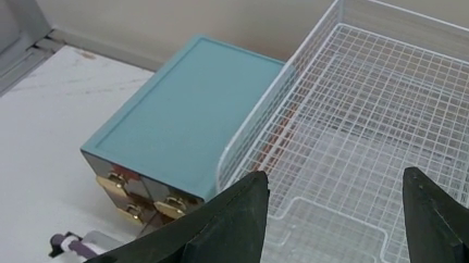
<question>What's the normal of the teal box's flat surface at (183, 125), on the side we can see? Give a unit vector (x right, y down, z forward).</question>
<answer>(-0.11, -0.63, -0.77)</answer>
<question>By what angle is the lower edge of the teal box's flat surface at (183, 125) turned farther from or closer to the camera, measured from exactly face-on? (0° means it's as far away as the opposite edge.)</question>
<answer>closer by 41 degrees</answer>
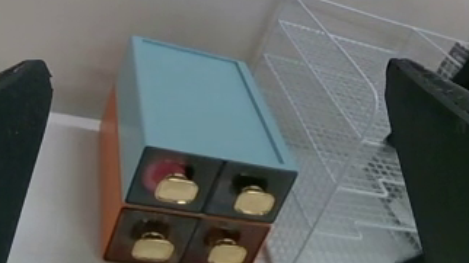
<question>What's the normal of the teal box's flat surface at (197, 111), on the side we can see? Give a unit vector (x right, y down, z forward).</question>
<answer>(0.35, -0.80, -0.49)</answer>
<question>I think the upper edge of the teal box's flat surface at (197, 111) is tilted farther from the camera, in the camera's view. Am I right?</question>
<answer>yes</answer>
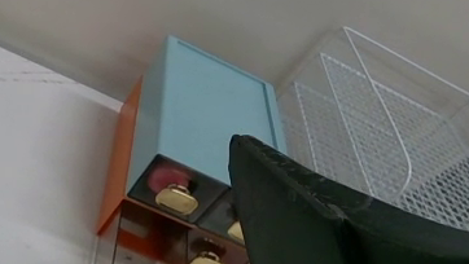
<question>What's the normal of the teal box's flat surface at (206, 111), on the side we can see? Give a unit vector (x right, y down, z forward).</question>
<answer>(0.56, -0.66, -0.51)</answer>
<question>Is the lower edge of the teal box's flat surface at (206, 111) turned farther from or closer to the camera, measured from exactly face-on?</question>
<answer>closer</answer>
